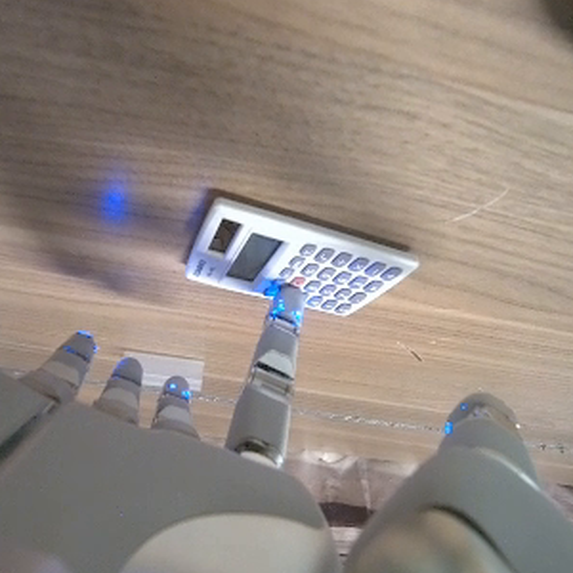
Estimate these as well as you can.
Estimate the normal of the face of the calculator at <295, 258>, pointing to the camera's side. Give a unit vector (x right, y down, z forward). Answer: (-0.02, 0.84, -0.54)
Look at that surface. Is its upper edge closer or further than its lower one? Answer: Closer.
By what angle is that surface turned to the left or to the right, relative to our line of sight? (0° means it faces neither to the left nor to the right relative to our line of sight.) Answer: 1° left.
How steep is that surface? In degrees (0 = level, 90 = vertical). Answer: 6°.
